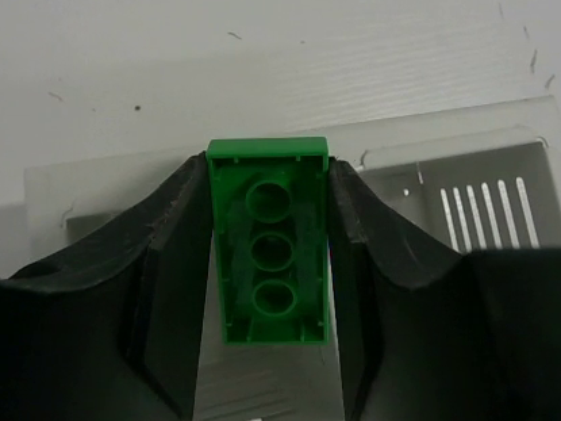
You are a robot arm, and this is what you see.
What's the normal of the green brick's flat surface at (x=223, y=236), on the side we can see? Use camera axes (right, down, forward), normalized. [-0.05, 0.42, -0.91]
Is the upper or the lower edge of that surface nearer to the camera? Upper
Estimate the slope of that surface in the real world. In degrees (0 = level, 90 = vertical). 31 deg
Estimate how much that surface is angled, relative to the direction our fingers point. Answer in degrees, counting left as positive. 2
